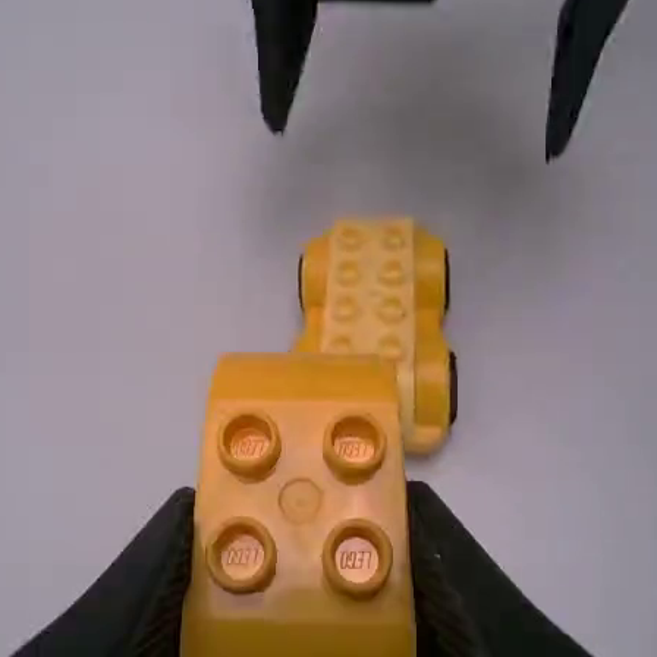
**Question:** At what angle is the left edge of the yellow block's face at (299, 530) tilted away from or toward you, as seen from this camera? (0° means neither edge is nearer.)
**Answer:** 4° away from me

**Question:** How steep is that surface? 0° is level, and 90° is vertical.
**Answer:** 5°

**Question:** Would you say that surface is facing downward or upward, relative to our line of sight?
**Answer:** upward

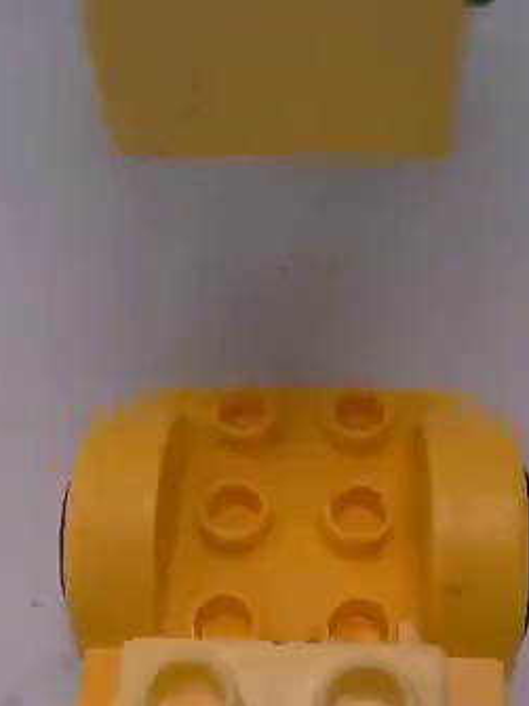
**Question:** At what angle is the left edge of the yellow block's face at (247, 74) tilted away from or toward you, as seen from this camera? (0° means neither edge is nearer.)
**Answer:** 4° away from me

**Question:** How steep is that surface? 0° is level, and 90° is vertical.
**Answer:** 83°

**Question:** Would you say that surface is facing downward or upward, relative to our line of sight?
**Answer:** downward

